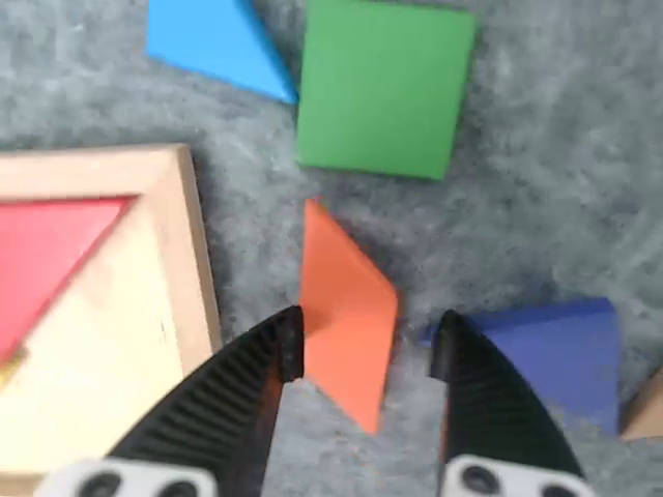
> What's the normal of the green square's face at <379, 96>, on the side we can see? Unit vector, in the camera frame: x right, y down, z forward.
x=-0.03, y=0.39, z=-0.92
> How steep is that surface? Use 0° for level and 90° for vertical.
1 degree
